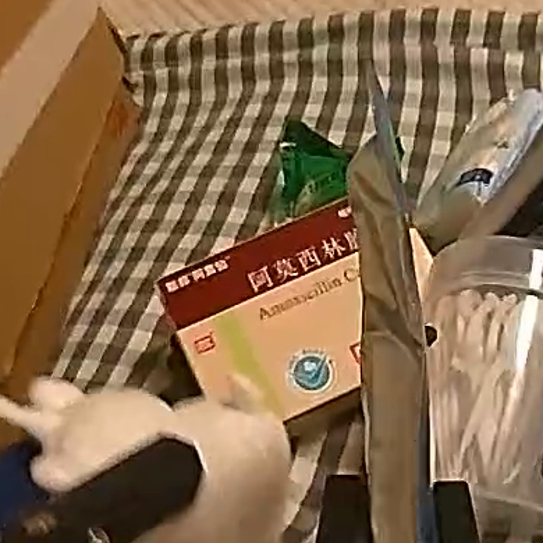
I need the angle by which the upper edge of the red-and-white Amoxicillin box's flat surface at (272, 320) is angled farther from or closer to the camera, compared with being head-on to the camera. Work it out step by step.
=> Normal (right, down, forward): [-0.07, -0.41, -0.91]
Result: 21 degrees farther.
